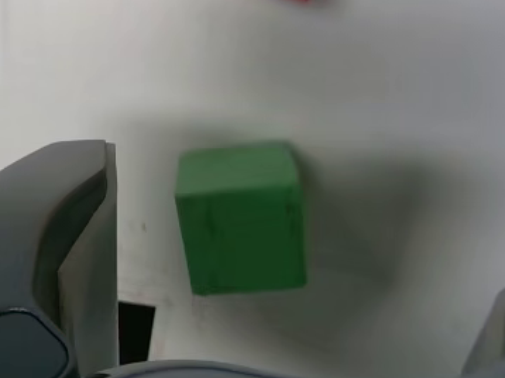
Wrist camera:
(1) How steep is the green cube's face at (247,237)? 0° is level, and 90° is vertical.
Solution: 4°
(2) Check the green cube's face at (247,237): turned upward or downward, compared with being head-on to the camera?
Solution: Downward
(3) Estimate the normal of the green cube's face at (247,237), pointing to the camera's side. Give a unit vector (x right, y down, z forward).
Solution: [0.04, 0.36, -0.93]
